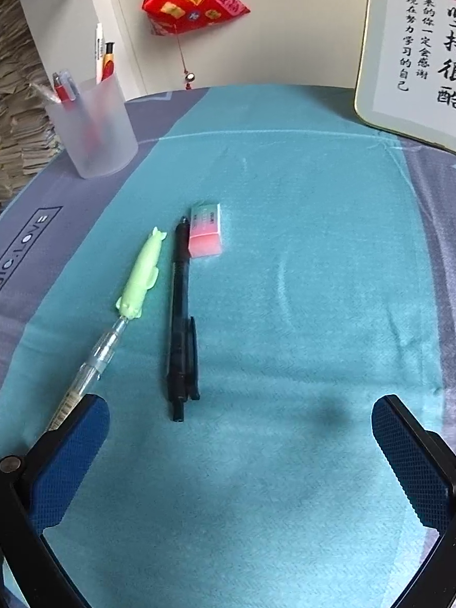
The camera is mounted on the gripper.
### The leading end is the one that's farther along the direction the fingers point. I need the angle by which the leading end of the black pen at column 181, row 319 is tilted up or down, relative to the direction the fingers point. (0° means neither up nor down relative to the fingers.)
Up by 40 degrees.

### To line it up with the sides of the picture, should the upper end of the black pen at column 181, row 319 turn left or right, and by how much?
Turn it right by 1 degree.

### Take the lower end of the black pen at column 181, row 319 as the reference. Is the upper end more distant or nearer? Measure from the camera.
More distant.

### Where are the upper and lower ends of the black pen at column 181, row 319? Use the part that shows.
column 181, row 216 and column 185, row 421

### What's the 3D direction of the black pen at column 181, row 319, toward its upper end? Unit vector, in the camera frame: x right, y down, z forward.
[-0.09, -0.81, 0.57]

